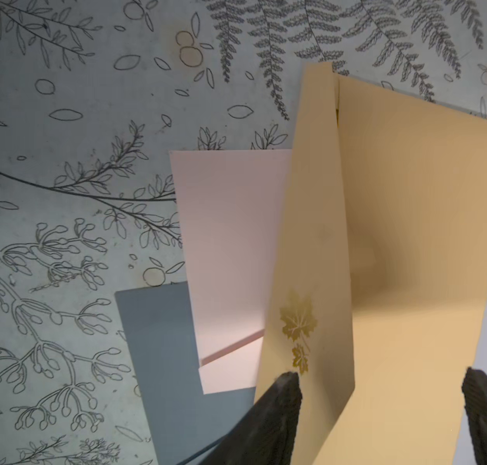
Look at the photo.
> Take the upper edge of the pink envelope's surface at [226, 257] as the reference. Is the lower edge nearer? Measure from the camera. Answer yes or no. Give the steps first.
Normal (right, down, forward): (-0.27, 0.13, -0.95)
Result: no
